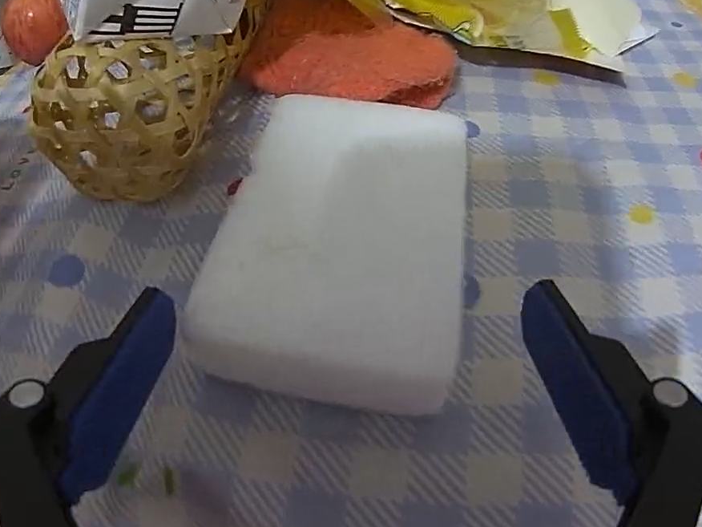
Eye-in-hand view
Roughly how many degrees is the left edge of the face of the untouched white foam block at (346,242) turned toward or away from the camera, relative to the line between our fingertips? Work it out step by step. Normal (right, down, forward): x=0.01, y=-0.54, z=-0.84
Line between the fingertips: x=1.00, y=0.00, z=0.01
Result: 0°.
